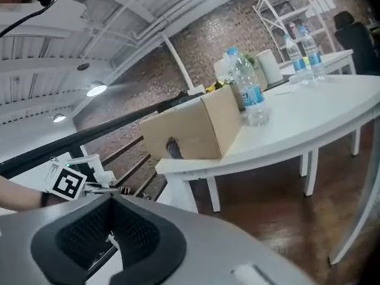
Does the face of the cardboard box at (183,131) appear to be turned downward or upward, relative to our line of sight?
down
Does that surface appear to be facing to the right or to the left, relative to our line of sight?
left
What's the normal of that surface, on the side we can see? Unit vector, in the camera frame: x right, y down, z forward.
[-0.52, 0.45, -0.72]
